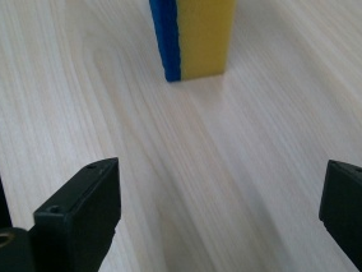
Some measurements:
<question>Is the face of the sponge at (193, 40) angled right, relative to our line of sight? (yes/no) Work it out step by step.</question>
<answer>Normal (right, down, forward): [0.15, 0.88, -0.45]
Result: yes</answer>
